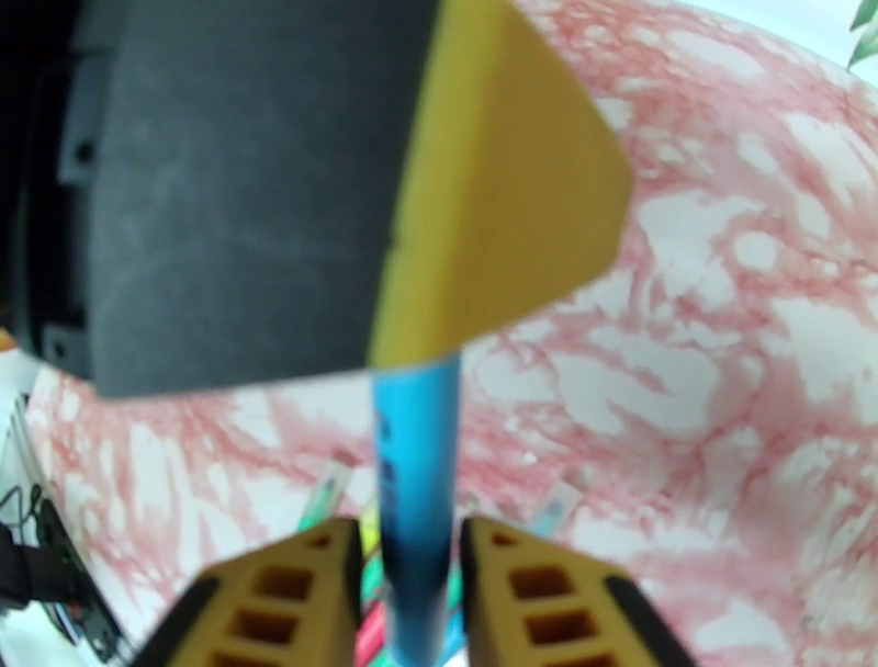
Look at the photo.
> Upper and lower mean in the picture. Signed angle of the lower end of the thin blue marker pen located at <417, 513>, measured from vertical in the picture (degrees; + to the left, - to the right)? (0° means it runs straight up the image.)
0
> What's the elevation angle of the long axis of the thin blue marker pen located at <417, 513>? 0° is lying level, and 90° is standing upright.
34 deg.
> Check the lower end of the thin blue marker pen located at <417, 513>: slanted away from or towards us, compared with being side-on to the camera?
Away.
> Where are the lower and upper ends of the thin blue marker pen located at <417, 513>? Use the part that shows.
<416, 666> and <417, 352>
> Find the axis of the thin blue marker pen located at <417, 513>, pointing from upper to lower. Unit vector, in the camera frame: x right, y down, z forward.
(-0.01, 0.96, 0.30)
